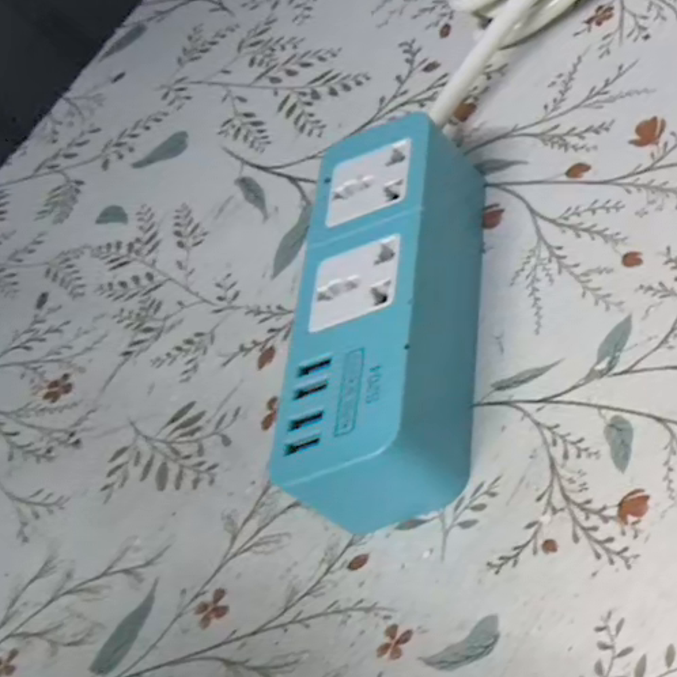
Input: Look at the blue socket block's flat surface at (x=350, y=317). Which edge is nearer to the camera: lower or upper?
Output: the lower edge
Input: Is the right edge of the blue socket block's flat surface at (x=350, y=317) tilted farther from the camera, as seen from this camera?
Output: no
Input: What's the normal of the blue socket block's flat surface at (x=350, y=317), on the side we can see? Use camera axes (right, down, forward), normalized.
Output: (-0.65, -0.57, -0.50)
